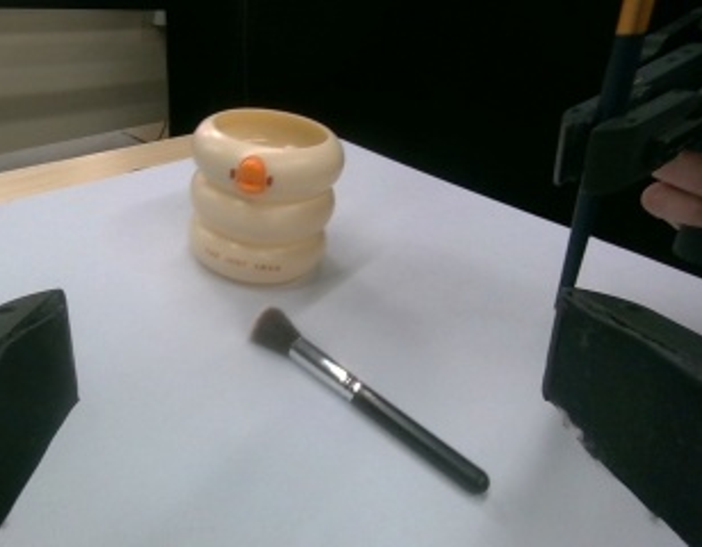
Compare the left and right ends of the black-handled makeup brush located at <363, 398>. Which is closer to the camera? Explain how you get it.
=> Ends: right <487, 489>; left <257, 319>
Axis, left to right (right, down, forward): (0.79, 0.47, -0.40)
Result: right
